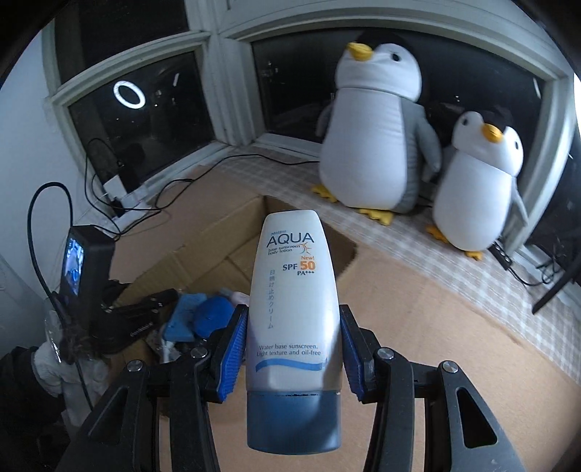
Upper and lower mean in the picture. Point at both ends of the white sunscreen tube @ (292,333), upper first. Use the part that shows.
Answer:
(291,210) and (293,454)
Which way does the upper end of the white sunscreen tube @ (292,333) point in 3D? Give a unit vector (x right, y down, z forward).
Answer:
[-0.01, -0.78, 0.63]
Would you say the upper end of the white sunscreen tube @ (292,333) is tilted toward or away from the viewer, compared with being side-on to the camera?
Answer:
away from the viewer
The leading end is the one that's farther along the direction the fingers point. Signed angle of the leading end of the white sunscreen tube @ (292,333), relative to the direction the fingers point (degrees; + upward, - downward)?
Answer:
40
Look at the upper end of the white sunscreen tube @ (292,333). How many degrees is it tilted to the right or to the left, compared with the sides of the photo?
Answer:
1 degree to the left
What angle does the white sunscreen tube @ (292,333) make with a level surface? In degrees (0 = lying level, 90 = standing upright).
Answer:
6 degrees
